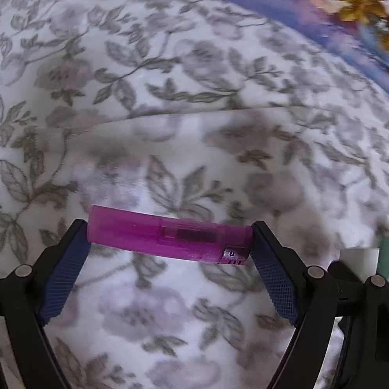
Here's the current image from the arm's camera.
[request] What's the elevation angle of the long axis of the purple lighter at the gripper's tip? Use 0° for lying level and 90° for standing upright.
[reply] 1 degree
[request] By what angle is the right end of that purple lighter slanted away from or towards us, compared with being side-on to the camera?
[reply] Away by 4 degrees
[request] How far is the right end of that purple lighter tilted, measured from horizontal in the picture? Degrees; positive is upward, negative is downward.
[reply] -9
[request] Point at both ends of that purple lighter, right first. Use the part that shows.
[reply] (251, 248) and (87, 222)
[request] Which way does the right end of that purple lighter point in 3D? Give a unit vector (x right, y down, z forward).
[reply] x=0.98, y=0.16, z=0.13
